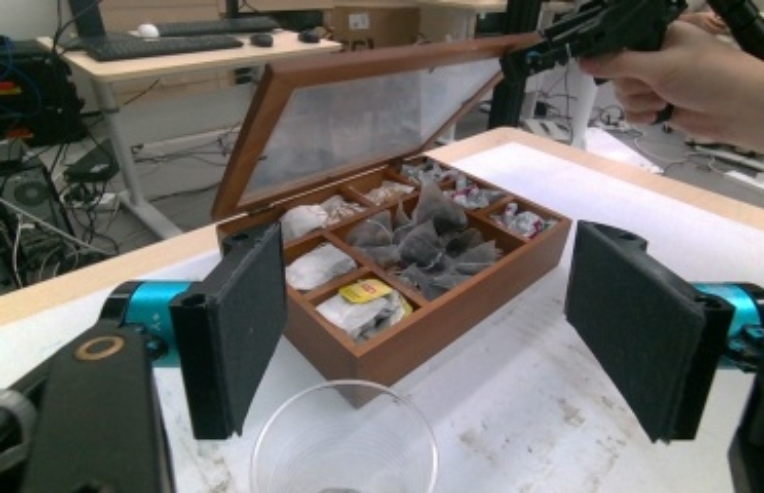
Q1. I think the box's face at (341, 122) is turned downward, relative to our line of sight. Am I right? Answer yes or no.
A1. Yes

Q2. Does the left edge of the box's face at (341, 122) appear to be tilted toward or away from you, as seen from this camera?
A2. Toward me

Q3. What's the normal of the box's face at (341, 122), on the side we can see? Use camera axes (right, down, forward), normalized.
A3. x=0.51, y=0.85, z=-0.16

